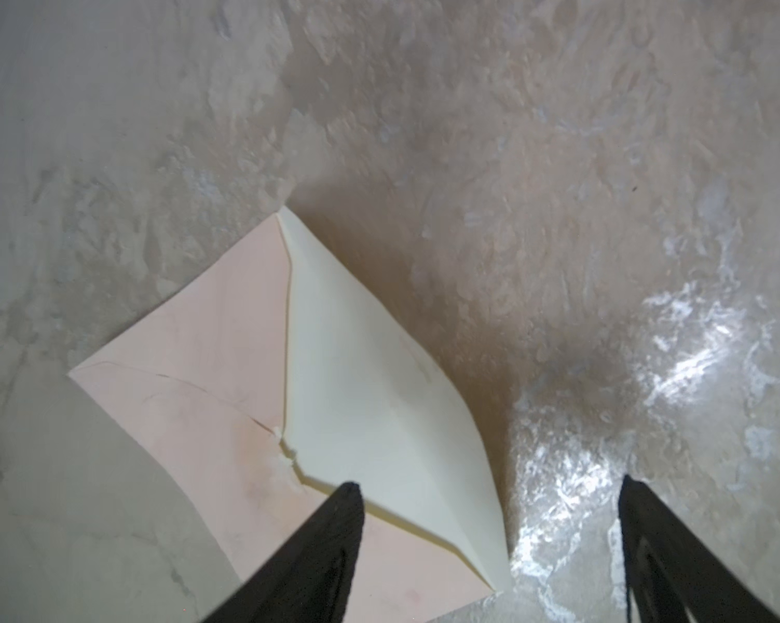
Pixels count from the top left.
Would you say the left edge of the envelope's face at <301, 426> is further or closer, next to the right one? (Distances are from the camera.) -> Further.
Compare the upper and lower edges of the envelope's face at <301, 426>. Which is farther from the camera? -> Lower.
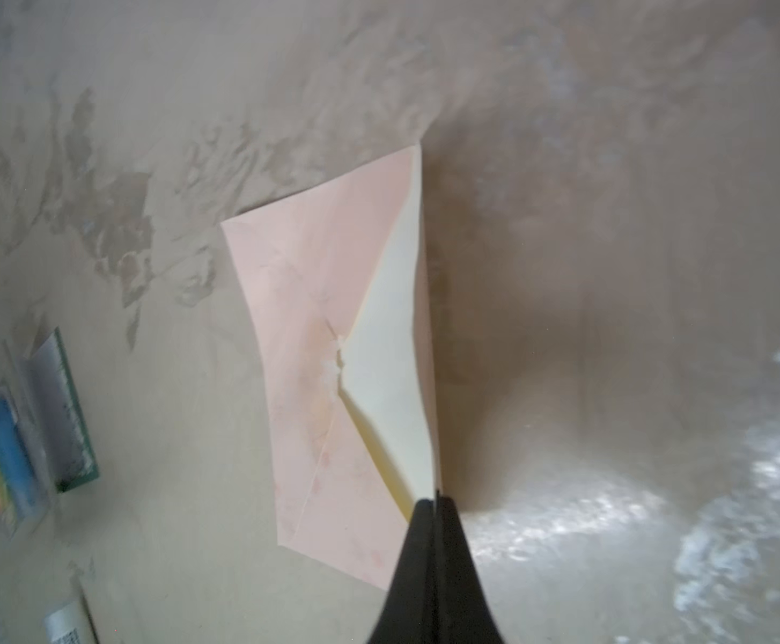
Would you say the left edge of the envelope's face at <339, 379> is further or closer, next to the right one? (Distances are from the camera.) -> Further.
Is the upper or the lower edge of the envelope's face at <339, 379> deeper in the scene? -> Lower.
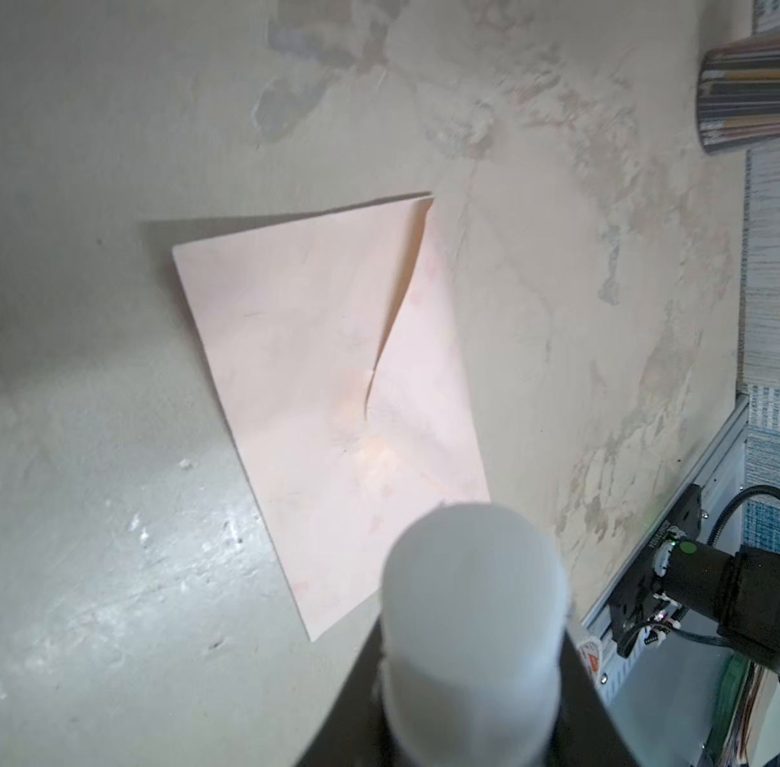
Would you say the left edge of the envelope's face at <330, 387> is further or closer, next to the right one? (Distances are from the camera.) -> Closer.
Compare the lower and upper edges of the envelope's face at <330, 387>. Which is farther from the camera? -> Lower.
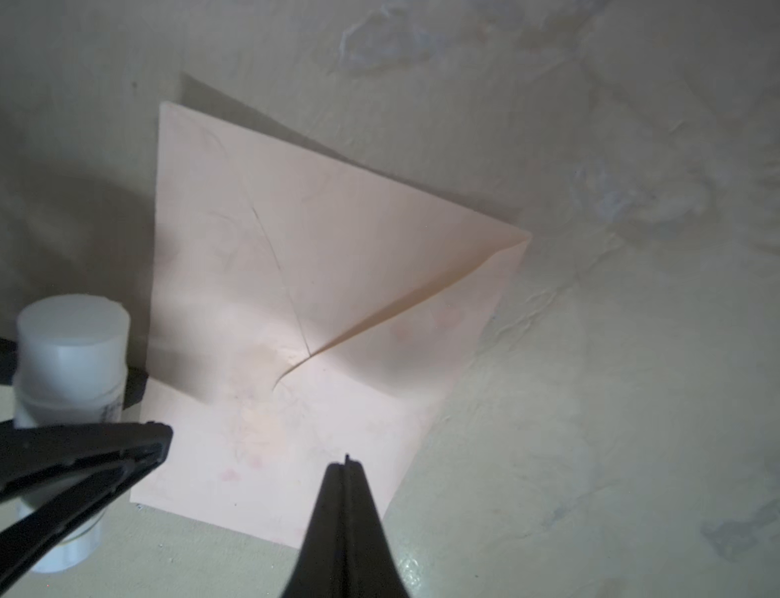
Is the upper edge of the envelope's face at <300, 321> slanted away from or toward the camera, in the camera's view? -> Toward.
